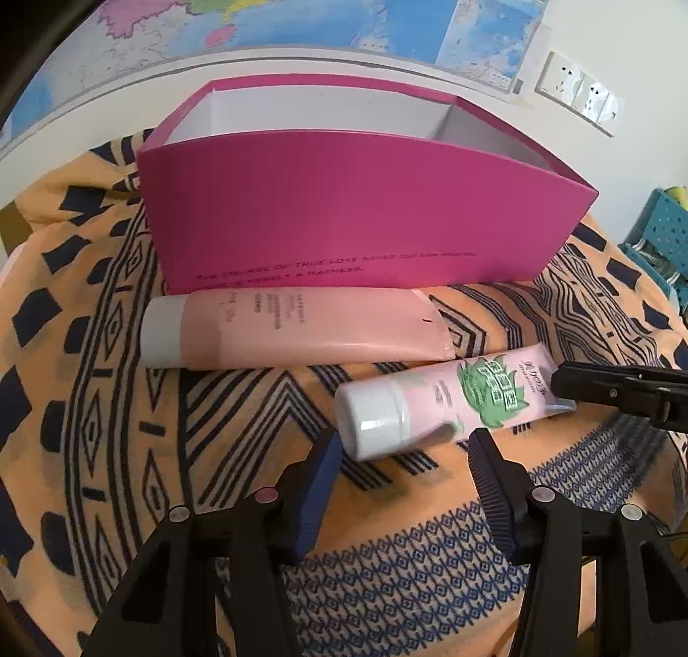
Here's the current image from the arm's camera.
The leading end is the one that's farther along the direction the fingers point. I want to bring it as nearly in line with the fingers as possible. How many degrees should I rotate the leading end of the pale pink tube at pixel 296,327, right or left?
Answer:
Turn it left by 62°.
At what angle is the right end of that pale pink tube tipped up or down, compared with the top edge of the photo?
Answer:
Up by 1°.
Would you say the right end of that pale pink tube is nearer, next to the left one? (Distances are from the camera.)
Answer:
No.
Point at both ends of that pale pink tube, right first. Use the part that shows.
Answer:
455,327 and 139,333
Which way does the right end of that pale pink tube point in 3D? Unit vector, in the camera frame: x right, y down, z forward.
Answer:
x=0.95, y=0.00, z=0.31
